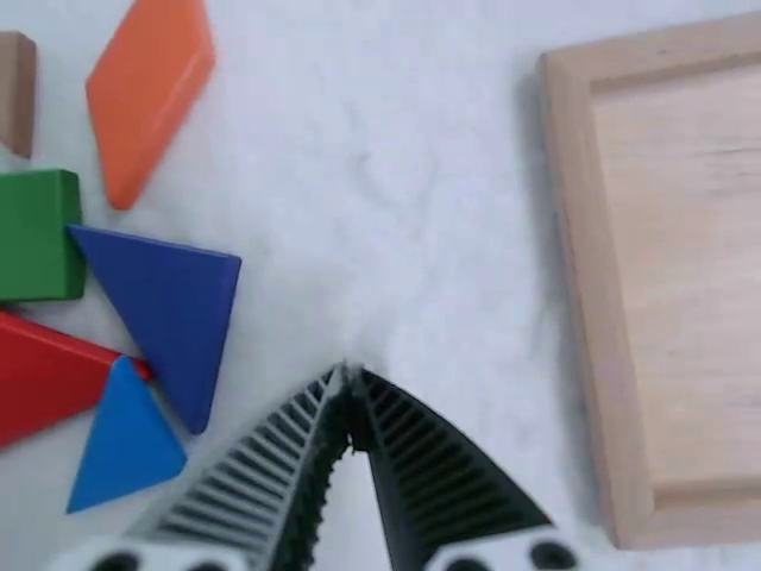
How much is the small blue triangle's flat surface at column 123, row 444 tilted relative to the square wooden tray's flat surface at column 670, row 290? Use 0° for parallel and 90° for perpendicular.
7°.
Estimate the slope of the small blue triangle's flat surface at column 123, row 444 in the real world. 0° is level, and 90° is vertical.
7°.
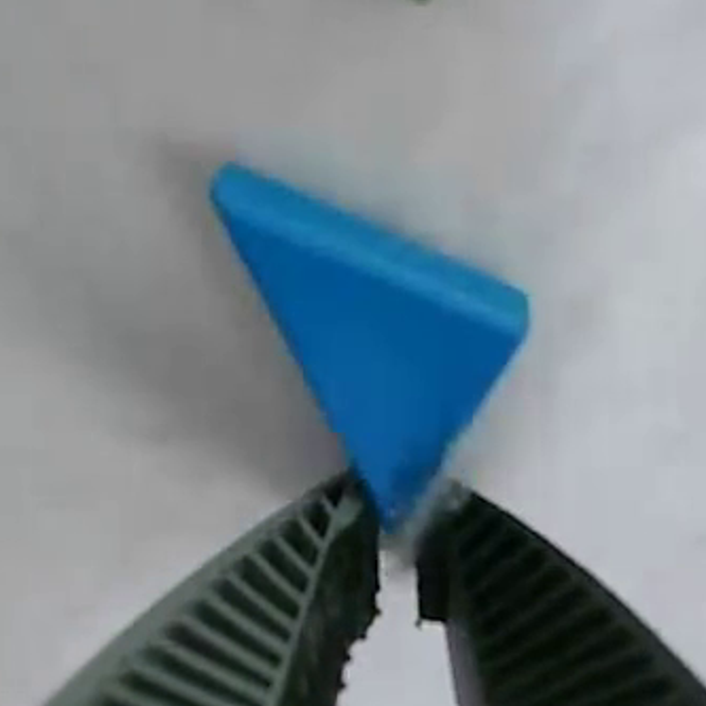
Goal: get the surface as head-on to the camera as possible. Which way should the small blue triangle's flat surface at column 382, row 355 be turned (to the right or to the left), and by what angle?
Turn it 9° to the right.
